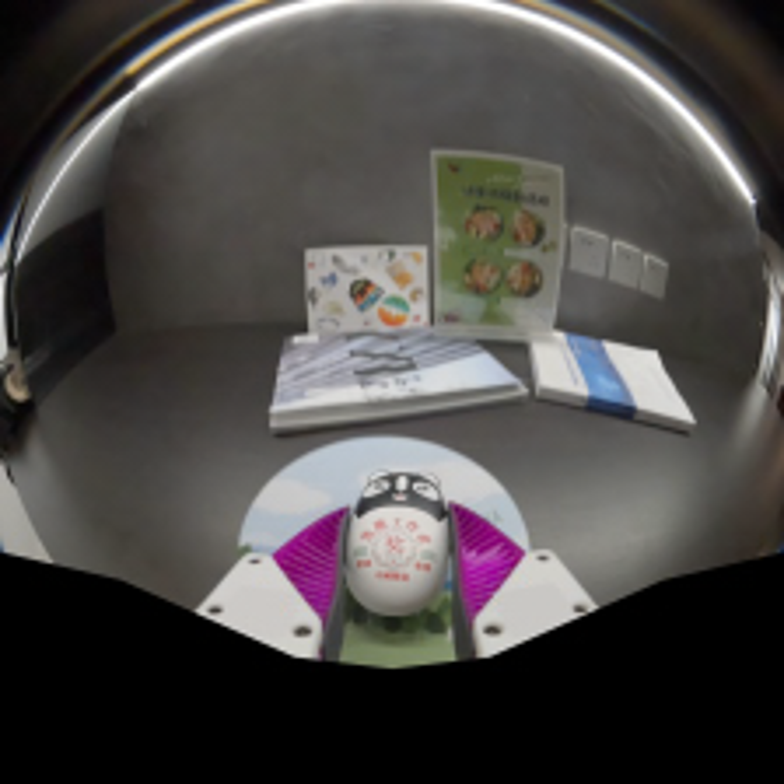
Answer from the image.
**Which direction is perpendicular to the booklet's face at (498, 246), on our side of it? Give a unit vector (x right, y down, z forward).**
[-0.10, 0.54, -0.84]

